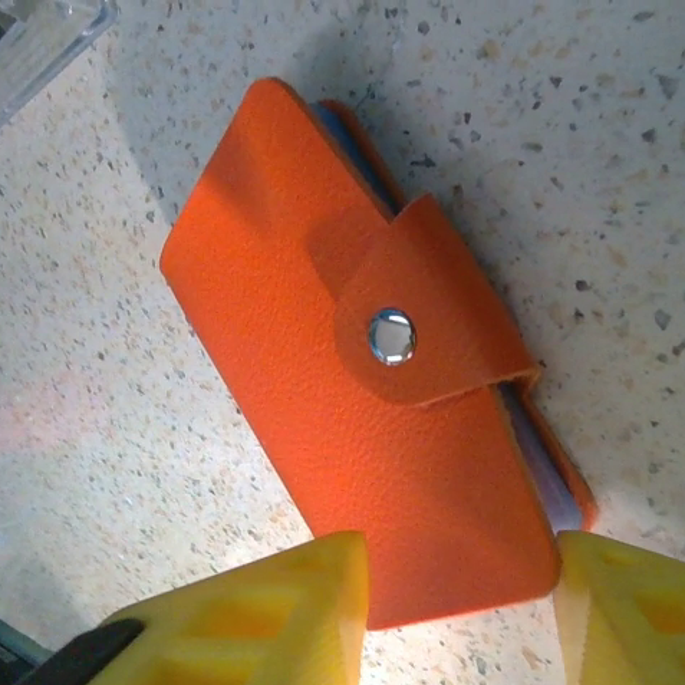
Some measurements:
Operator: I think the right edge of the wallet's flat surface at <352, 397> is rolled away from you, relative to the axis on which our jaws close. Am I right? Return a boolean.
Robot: False
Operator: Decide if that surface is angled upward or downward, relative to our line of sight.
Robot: Downward.
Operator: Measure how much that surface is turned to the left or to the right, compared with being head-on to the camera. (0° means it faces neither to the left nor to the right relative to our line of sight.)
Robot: To the left by 44 degrees.
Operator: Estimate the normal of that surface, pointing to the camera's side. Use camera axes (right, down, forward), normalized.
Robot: (-0.67, 0.25, -0.70)
